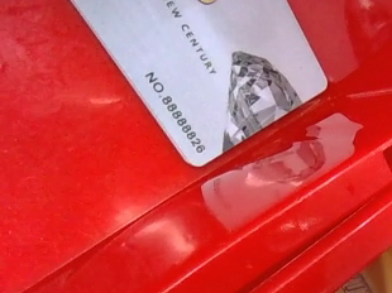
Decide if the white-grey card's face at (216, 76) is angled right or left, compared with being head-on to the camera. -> Right
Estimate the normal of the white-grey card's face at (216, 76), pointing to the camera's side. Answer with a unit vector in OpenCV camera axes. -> [0.16, -0.01, -0.99]
